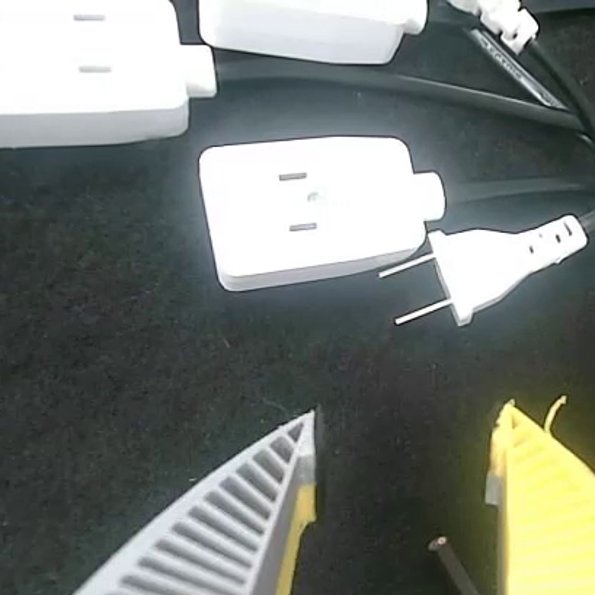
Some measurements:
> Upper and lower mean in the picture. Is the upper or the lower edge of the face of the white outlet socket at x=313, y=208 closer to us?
lower
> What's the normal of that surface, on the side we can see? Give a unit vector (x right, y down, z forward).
(0.10, -0.19, -0.98)
